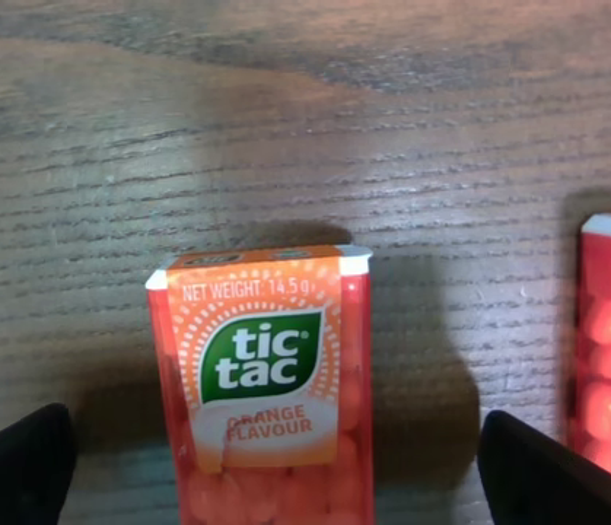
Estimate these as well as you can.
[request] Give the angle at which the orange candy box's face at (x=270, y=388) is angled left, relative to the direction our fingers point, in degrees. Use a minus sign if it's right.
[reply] -5
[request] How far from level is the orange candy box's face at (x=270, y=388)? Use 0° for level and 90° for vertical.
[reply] 0 deg
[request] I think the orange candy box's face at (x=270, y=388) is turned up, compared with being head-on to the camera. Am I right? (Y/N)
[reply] N
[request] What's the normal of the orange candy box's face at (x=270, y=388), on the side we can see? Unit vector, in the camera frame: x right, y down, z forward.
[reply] [0.10, 0.16, -0.98]
